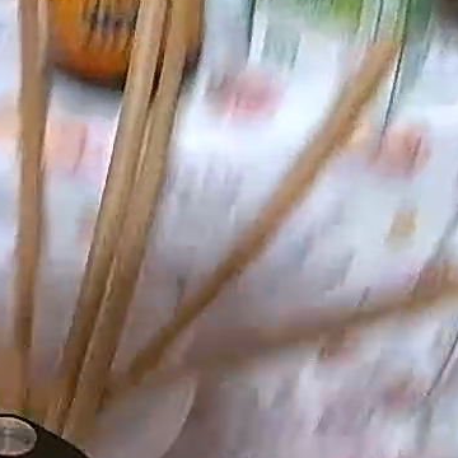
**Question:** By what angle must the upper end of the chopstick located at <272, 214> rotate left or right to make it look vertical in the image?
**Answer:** Turn it 38° left.

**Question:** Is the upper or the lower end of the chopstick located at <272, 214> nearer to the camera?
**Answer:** Upper.

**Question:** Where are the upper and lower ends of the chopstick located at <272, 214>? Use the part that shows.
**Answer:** <395, 40> and <130, 373>

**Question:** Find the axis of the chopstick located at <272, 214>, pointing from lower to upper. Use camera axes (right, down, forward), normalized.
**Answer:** x=0.65, y=-0.74, z=-0.18

